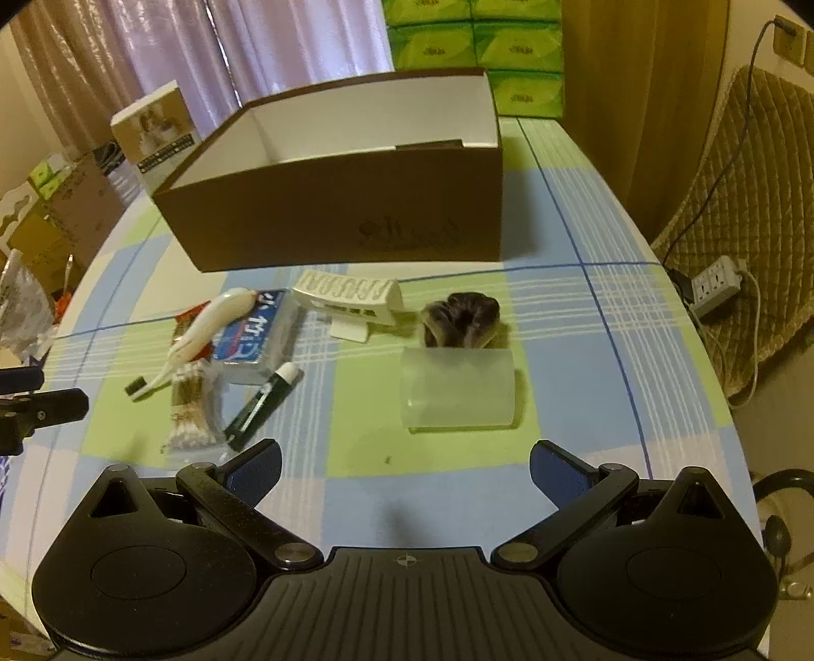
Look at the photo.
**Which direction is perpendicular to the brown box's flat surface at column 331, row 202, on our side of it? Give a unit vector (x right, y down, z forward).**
[-0.13, 0.82, -0.56]

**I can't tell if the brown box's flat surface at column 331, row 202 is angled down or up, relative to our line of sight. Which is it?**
Down.

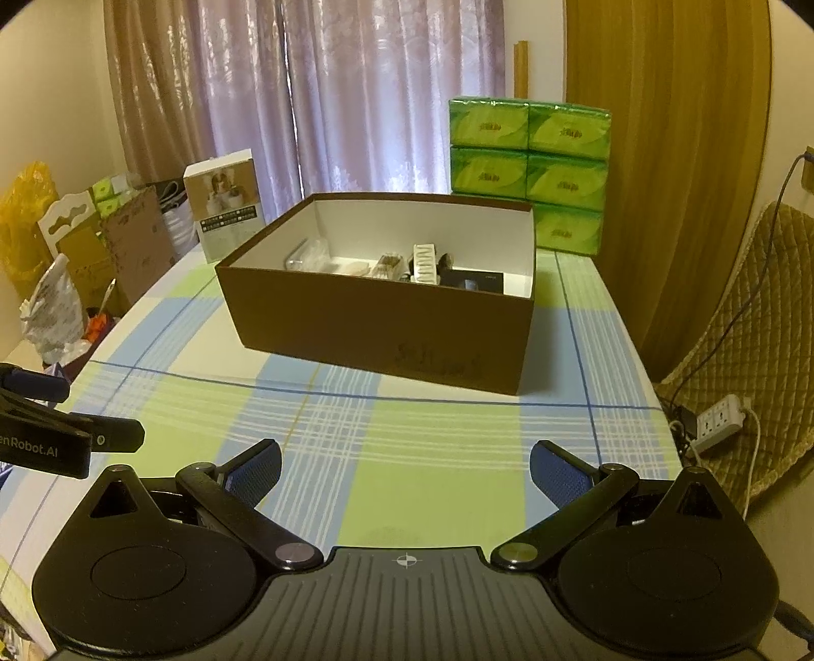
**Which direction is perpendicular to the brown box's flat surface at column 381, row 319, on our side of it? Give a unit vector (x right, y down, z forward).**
[-0.29, 0.61, -0.74]

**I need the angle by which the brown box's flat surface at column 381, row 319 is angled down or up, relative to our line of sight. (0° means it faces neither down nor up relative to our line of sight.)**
39° down.

